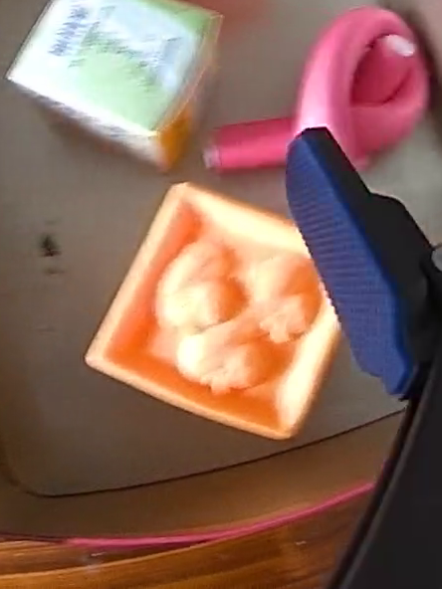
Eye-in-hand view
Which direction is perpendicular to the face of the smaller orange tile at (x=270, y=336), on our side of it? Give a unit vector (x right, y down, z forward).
x=0.02, y=-0.10, z=-0.99
